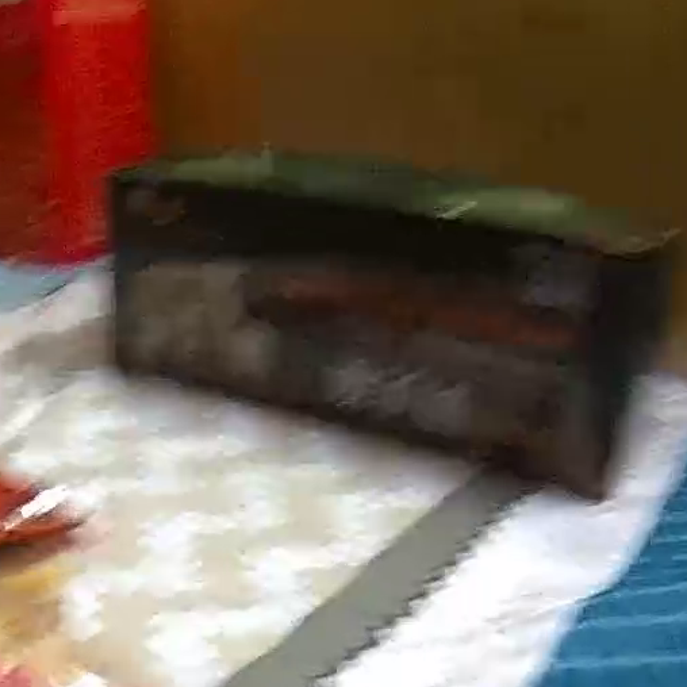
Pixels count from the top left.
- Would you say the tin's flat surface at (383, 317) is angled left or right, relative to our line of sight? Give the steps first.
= Normal (right, down, forward): [-0.42, 0.20, -0.88]
Result: left
